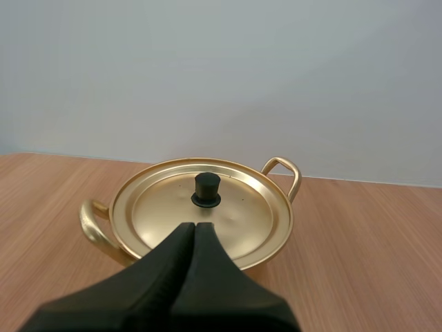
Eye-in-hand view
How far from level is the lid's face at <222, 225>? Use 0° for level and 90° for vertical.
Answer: 7°
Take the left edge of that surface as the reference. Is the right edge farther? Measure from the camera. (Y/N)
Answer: Y
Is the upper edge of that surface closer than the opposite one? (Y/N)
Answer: N
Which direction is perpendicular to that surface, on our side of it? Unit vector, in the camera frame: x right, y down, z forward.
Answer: x=0.13, y=-0.91, z=-0.39
